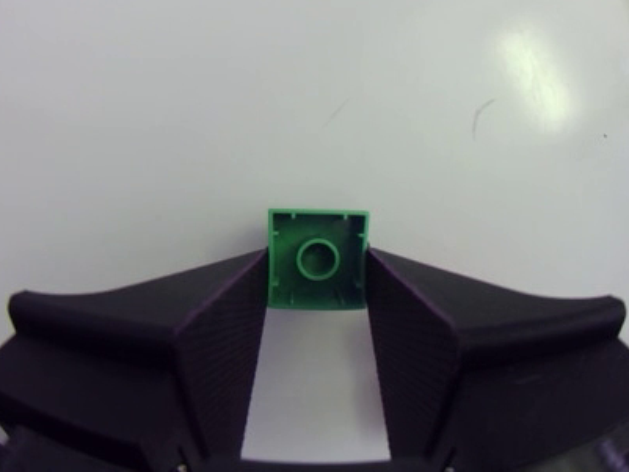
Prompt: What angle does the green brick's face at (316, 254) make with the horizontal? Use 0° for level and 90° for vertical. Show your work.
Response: Normal (right, down, forward): (-0.02, 0.11, -0.99)
Up: (-0.03, 0.08, -1.00)
Result: 2 degrees.

